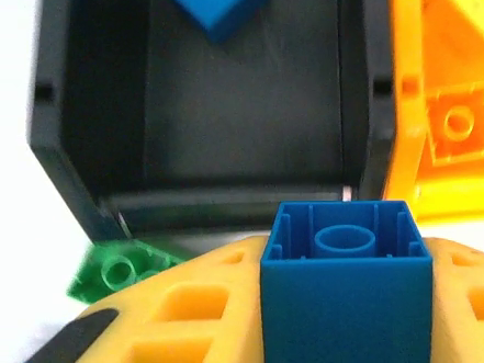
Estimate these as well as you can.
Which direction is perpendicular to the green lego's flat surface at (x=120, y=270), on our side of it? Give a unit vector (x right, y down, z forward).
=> x=-0.01, y=0.04, z=-1.00
